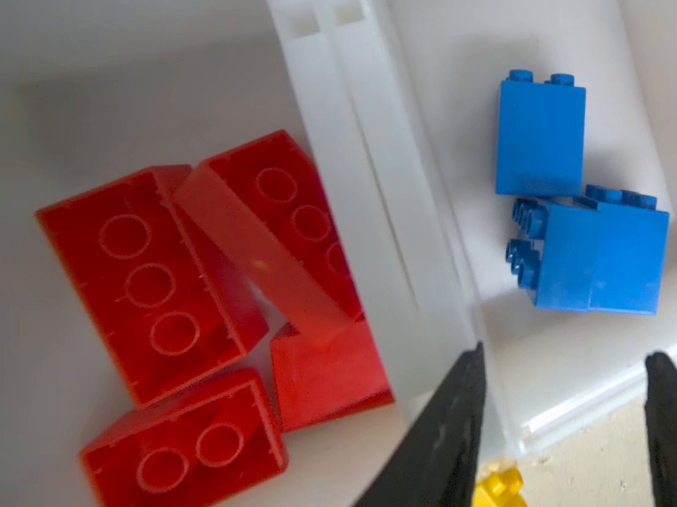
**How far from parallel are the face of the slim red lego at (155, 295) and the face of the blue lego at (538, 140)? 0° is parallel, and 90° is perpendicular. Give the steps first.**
Normal (right, down, forward): (-0.17, 0.20, -0.96)
Other normal: (-0.22, 0.19, -0.96)
Result: 3°

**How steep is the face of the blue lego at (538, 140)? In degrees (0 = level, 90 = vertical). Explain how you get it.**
Normal (right, down, forward): (-0.22, 0.19, -0.96)
Up: (-0.22, 0.22, -0.95)
Result: 2°

